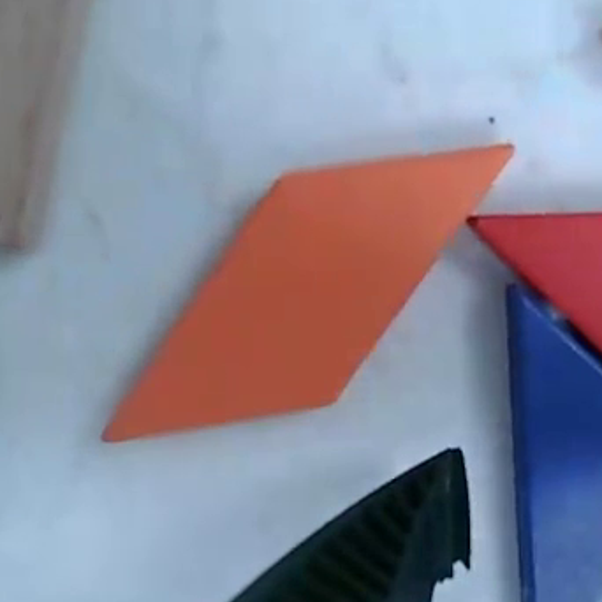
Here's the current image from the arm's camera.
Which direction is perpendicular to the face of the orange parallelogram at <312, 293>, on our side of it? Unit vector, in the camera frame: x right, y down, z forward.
[-0.12, 0.04, -0.99]
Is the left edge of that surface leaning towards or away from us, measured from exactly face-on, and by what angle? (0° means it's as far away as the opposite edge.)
Away from us by 6°.
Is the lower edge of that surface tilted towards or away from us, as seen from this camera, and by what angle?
Away from us by 2°.
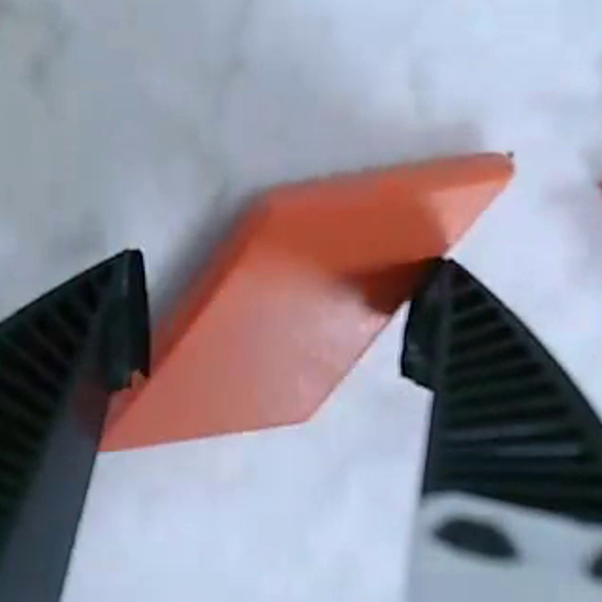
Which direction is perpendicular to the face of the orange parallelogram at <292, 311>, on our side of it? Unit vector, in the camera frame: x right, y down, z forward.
[0.17, 0.43, -0.88]
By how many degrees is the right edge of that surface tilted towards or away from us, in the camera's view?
Away from us by 10°.
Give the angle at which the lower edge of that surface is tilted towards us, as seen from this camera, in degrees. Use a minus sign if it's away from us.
-27
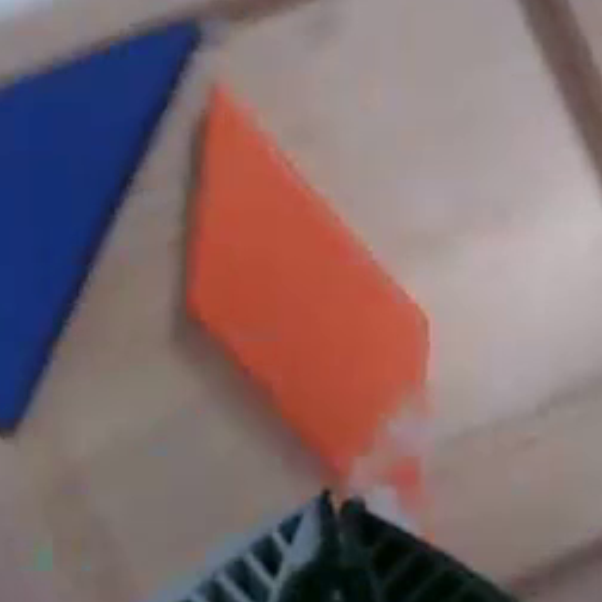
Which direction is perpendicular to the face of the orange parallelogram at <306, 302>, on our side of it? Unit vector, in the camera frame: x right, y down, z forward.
[0.00, -0.03, -1.00]
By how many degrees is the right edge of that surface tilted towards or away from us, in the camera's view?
0°.
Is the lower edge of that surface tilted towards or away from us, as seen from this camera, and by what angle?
Towards us by 2°.
